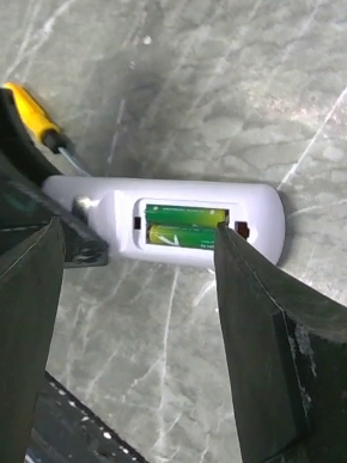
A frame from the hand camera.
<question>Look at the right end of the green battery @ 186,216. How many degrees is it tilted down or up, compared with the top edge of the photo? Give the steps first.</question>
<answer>Ends: right 227,219; left 145,213
Result: Down by 4°.</answer>
